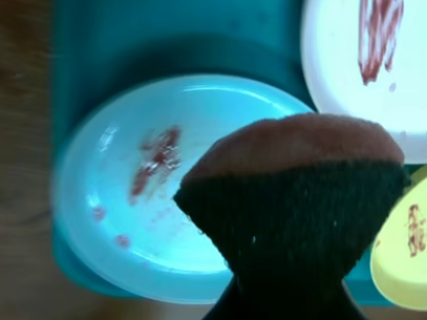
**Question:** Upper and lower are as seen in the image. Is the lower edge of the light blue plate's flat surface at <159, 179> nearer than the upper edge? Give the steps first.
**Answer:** Normal (right, down, forward): x=0.00, y=0.54, z=-0.84
Result: no

